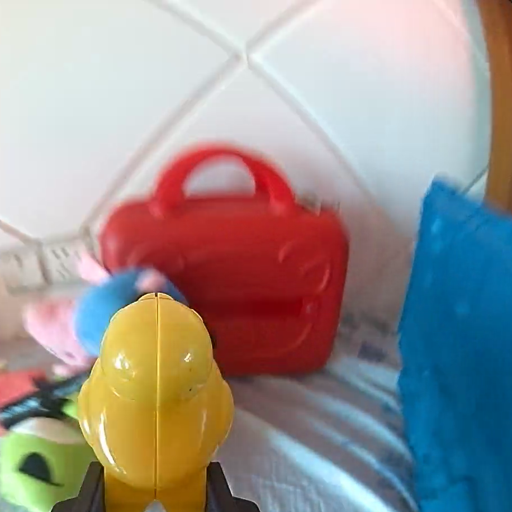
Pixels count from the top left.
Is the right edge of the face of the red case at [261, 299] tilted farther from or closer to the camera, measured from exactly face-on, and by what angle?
16 degrees farther from the camera.

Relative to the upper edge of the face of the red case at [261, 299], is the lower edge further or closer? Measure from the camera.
Further.

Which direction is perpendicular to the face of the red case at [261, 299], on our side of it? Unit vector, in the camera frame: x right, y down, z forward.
(0.25, 0.33, -0.91)

